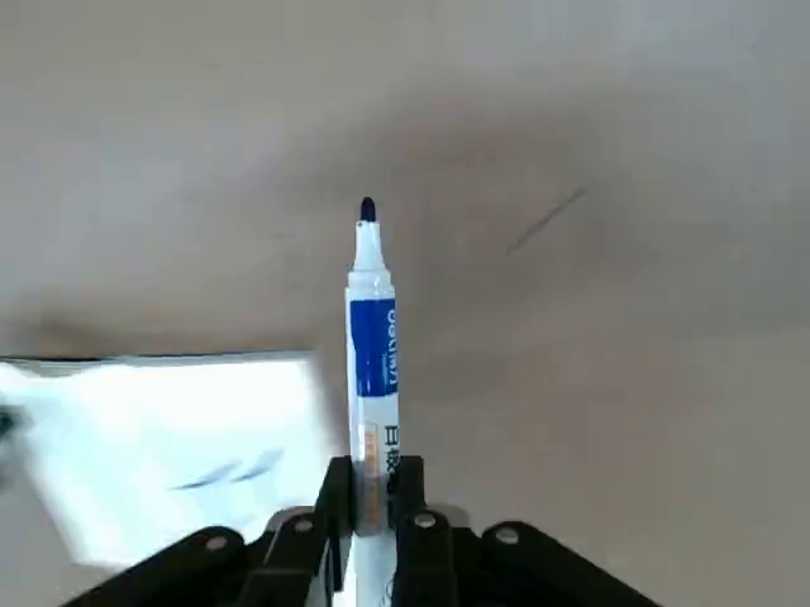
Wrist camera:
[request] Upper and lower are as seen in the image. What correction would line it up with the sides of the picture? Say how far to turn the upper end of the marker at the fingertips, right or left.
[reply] turn it 1° right
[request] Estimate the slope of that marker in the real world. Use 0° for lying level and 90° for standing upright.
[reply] 22°
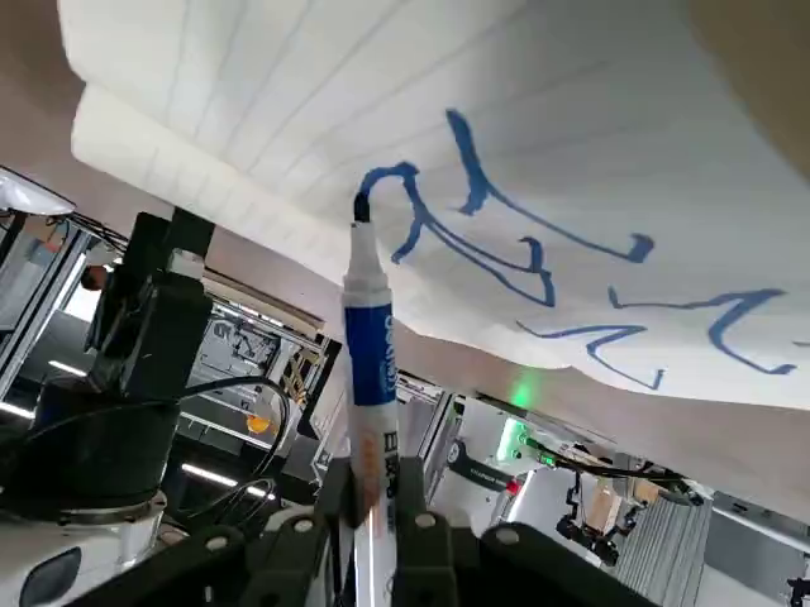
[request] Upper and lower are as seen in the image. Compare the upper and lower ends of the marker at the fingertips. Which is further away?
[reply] lower
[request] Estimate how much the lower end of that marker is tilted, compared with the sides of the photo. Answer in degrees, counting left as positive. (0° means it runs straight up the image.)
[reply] -3
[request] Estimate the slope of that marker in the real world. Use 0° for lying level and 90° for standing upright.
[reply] 59°
